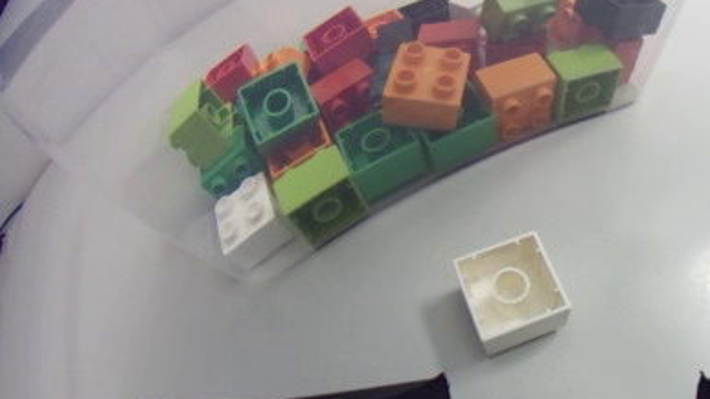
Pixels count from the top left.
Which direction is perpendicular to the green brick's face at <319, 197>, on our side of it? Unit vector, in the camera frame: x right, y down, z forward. (0.33, 0.68, -0.65)
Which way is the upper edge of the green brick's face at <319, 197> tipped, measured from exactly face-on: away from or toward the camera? Toward.
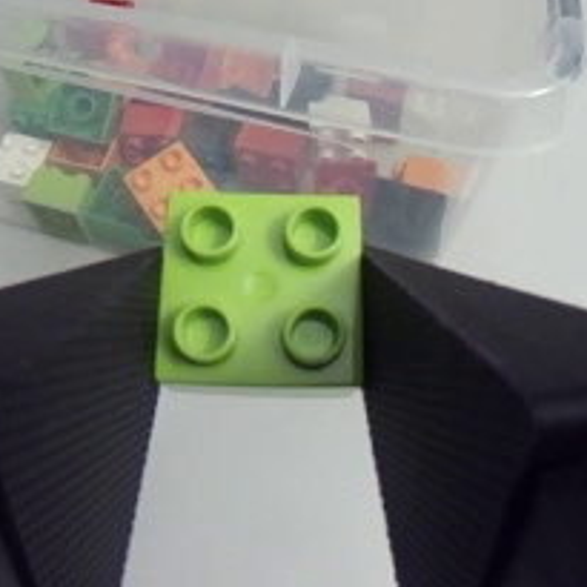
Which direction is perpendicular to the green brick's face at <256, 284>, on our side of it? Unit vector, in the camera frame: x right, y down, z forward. (0.02, -0.13, -0.99)
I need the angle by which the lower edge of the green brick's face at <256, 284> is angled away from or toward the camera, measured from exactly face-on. 8 deg toward.
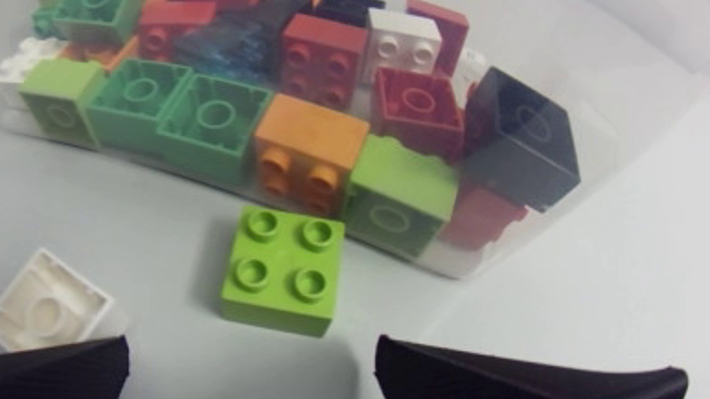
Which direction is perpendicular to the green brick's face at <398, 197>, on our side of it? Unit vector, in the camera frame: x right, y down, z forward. (-0.28, 0.76, -0.59)
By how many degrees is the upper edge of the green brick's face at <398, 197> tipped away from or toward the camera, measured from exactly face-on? 51 deg toward.
